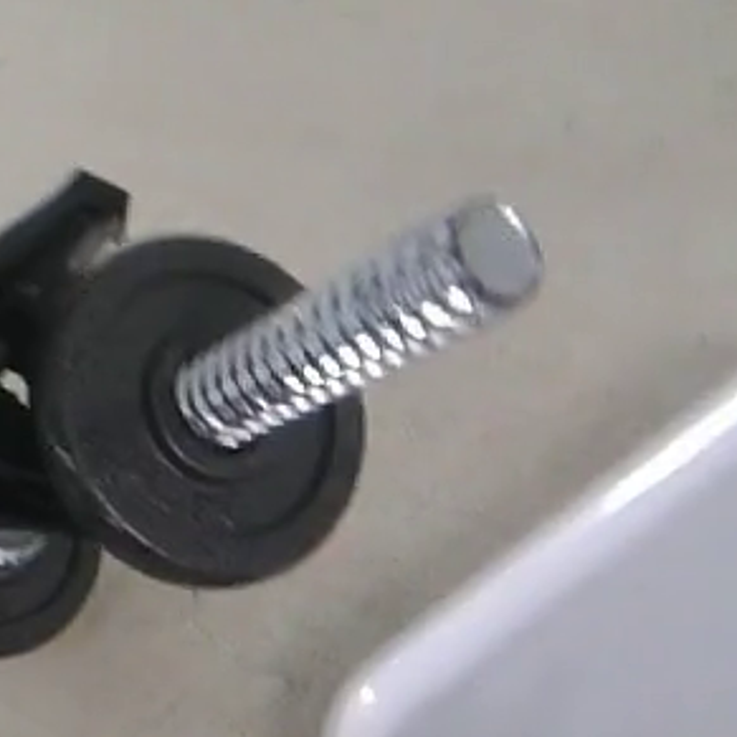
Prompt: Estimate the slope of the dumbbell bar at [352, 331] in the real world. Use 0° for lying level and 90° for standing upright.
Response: 22°

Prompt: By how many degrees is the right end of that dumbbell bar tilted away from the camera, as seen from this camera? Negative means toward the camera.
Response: -44

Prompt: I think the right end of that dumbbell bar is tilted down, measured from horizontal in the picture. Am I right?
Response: nope

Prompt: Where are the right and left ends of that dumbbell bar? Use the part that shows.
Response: [533, 235] and [184, 420]

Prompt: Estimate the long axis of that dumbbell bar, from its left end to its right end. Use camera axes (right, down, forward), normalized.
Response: [0.66, -0.32, -0.68]

